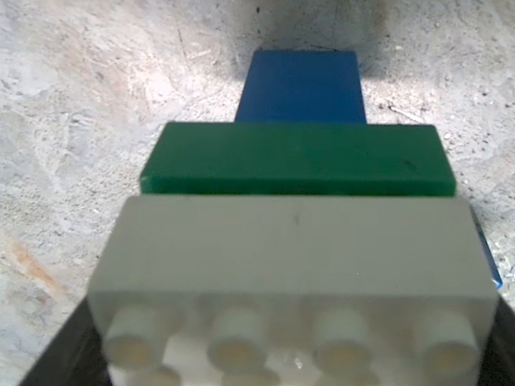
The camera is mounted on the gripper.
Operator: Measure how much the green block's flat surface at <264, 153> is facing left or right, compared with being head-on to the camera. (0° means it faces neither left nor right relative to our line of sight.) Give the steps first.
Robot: Normal (right, down, forward): x=-0.06, y=-0.70, z=-0.71
Result: left by 5 degrees
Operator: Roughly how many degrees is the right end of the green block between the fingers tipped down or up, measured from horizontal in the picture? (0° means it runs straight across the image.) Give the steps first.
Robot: Ends: right <453, 161>; left <141, 160>
Result: 0 degrees
